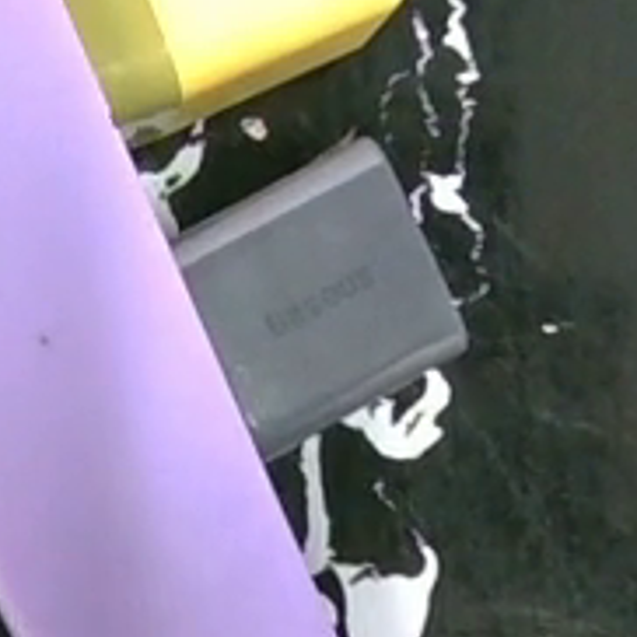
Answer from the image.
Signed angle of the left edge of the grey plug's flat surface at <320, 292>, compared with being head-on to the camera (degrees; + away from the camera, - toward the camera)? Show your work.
Normal (right, down, forward): [0.28, -0.10, -0.95]
Result: -17
